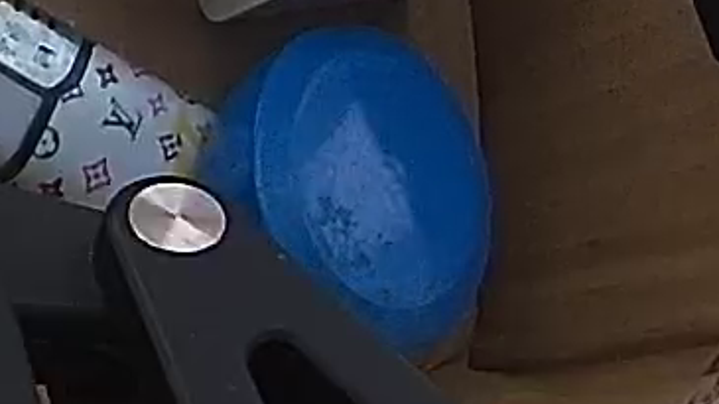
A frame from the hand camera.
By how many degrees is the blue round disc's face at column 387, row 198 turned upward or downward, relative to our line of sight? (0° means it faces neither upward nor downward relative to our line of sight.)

12 degrees up

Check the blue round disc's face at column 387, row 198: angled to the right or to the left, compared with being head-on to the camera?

right

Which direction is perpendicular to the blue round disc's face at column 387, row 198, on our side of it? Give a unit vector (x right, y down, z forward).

(0.67, -0.15, -0.73)

